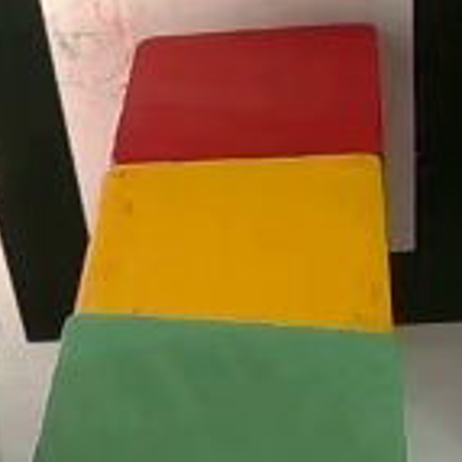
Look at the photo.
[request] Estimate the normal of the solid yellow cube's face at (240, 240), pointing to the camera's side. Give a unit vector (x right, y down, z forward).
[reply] [-0.04, -0.81, -0.59]
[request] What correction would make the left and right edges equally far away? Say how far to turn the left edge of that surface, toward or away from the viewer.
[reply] Turn it toward the viewer by 3°.
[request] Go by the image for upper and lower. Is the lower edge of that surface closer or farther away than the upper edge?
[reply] Closer.
